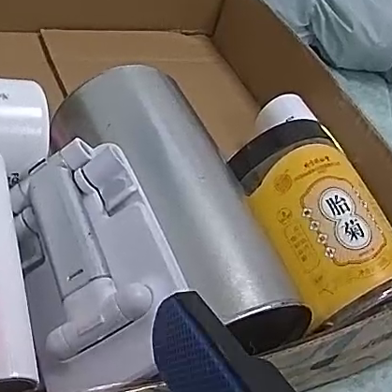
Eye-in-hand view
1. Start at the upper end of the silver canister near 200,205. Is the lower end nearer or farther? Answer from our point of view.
nearer
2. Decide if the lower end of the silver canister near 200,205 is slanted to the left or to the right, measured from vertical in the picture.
right
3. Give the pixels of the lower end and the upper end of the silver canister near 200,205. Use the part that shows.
280,351 and 109,63
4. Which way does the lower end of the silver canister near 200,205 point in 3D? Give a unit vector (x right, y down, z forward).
(0.45, 0.71, -0.54)
